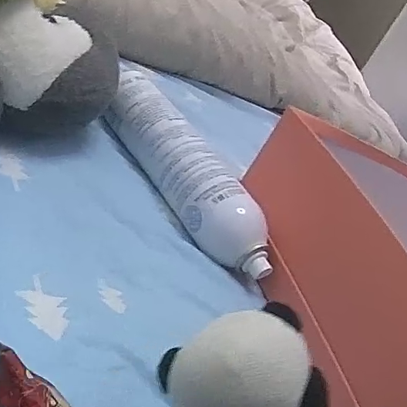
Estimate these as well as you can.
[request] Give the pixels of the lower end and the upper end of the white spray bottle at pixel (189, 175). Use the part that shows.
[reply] (266, 275) and (108, 78)
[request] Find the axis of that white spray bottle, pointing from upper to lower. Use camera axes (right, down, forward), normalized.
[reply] x=0.54, y=0.70, z=-0.46
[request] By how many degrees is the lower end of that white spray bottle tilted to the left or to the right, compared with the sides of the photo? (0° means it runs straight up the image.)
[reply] Right by 39 degrees
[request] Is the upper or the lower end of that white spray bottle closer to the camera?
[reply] Lower
